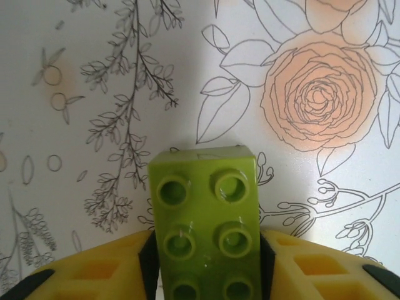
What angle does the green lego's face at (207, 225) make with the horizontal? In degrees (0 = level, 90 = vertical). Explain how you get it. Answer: Normal (right, down, forward): (-0.03, 0.16, -0.99)
Up: (-0.05, 0.18, -0.98)
Result: 2°
